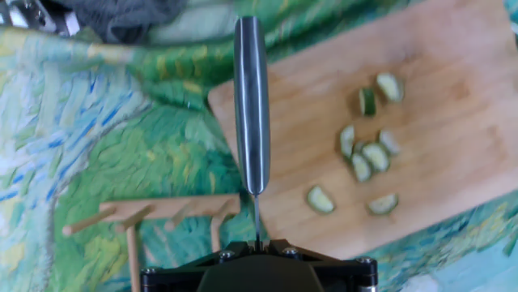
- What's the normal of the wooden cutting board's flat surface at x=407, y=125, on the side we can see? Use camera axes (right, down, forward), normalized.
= x=-0.02, y=0.03, z=-1.00
